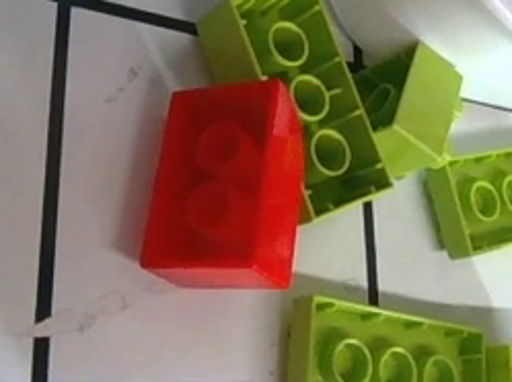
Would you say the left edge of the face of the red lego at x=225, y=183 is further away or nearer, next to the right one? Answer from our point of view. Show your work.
Normal (right, down, forward): (-0.47, -0.27, -0.84)
Result: Further away

